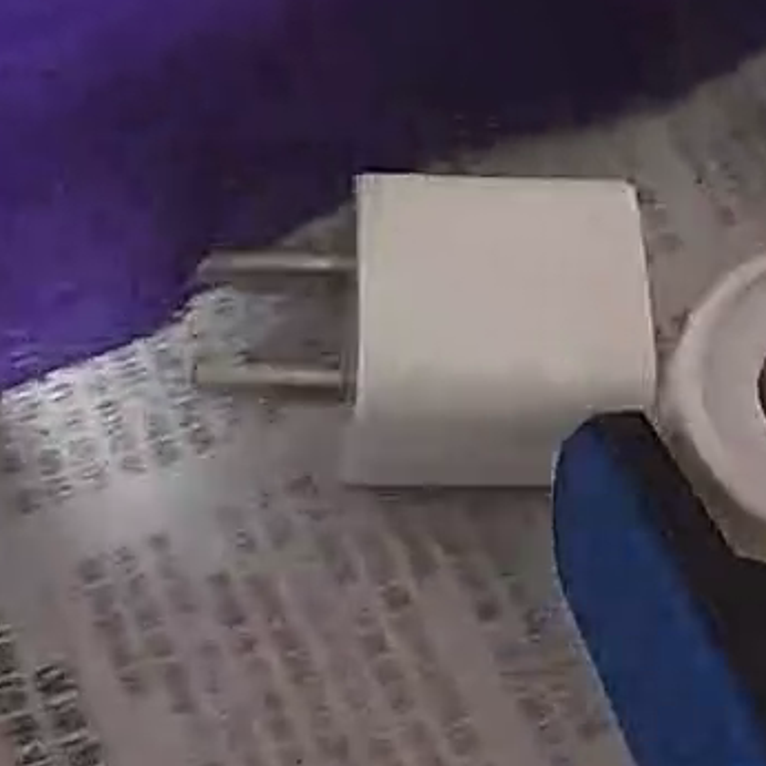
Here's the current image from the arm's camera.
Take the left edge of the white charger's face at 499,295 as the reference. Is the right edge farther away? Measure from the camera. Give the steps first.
Normal (right, down, forward): (0.10, -0.37, -0.92)
Result: Yes.
